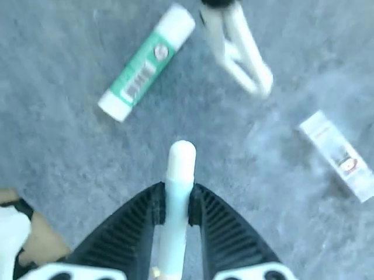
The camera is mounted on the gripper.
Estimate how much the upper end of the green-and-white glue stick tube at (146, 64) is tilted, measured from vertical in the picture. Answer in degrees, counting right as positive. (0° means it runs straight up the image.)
36

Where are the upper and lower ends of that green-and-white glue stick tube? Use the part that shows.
(186, 9) and (108, 115)

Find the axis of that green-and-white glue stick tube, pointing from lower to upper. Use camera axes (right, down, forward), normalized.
(0.59, -0.81, -0.03)

